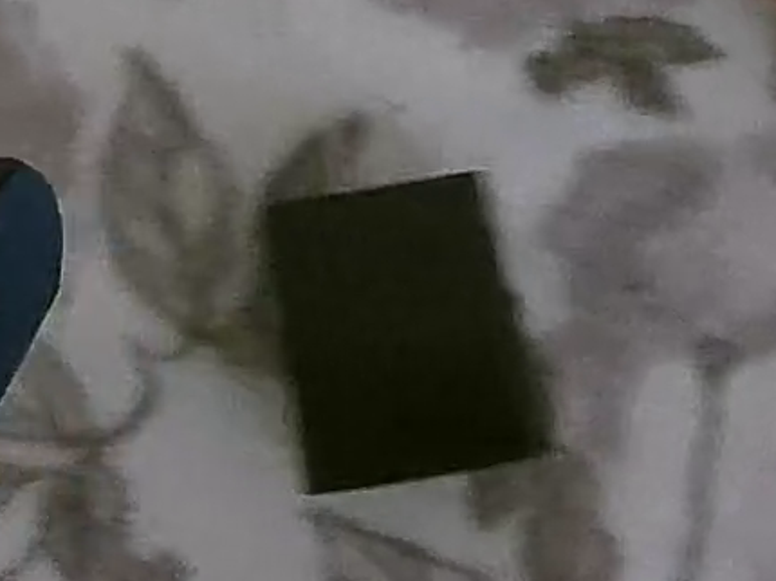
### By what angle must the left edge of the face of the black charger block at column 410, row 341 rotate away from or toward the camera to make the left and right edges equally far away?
turn it toward the camera by 2°

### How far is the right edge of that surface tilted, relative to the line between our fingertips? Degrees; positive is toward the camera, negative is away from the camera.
-2

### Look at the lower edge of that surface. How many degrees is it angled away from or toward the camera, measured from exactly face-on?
toward the camera by 2°

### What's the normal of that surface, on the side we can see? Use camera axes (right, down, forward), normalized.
(-0.06, -0.08, -1.00)

